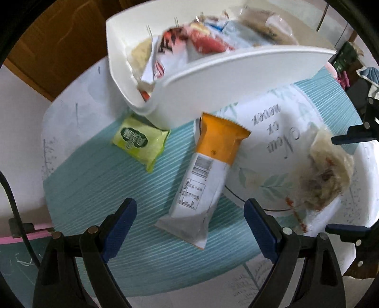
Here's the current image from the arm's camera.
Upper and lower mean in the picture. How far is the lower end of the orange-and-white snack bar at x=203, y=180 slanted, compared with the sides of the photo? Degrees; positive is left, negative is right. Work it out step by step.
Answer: Ends: lower x=180, y=241; upper x=224, y=118
Result: 20
